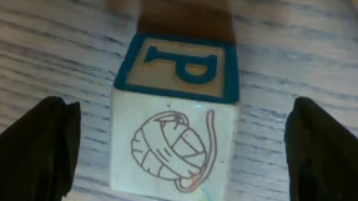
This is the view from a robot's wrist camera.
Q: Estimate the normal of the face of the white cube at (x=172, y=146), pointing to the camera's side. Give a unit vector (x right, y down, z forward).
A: [-0.10, 0.57, -0.82]
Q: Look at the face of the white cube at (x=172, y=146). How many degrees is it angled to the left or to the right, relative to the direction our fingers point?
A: To the left by 7 degrees.
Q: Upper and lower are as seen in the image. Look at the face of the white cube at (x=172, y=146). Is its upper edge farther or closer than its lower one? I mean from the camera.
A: Closer.
